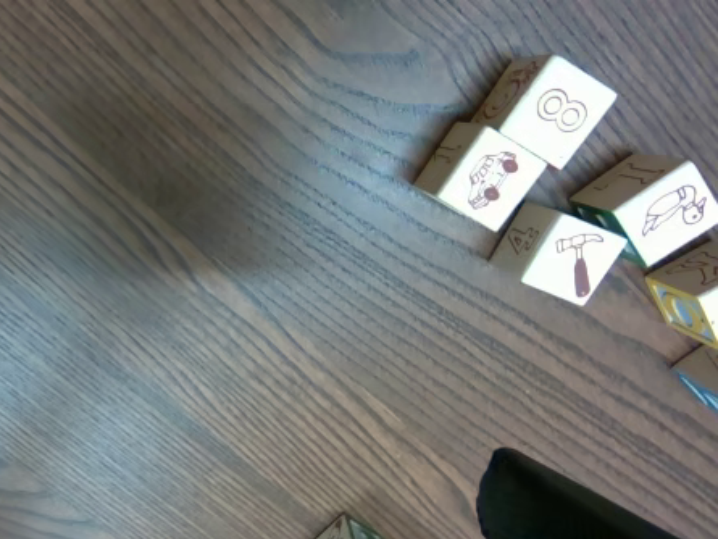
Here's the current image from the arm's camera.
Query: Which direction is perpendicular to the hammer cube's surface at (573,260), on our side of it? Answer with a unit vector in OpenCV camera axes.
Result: (0.20, 0.29, -0.93)
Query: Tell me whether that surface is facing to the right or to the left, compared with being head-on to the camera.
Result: right
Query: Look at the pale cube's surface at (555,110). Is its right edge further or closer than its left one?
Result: further
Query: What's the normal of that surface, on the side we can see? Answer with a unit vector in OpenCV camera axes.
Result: (0.24, 0.27, -0.93)
